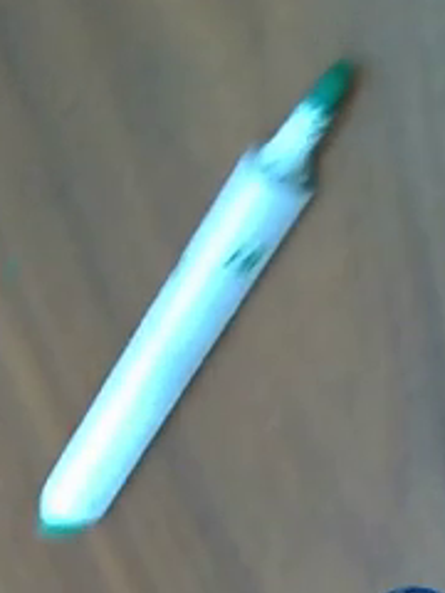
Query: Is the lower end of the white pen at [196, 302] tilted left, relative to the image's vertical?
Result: Yep
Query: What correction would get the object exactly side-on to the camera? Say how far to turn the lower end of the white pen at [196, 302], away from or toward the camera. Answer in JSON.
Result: {"turn": "toward", "degrees": 31}
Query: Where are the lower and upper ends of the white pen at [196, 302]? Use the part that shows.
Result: [50, 537] and [346, 62]
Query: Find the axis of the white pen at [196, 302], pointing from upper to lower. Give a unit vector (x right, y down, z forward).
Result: x=-0.48, y=0.74, z=0.46
